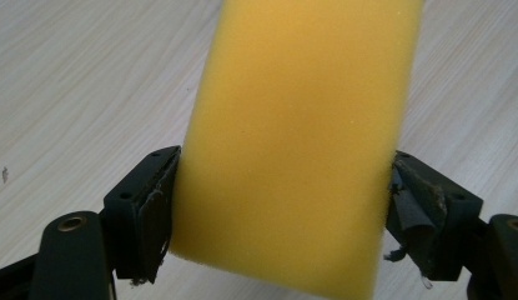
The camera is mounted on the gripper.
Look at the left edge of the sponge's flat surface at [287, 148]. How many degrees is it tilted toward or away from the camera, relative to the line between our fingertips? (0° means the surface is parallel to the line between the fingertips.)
5° away from the camera
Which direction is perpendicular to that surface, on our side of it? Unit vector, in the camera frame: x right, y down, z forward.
[-0.07, -0.08, -0.99]
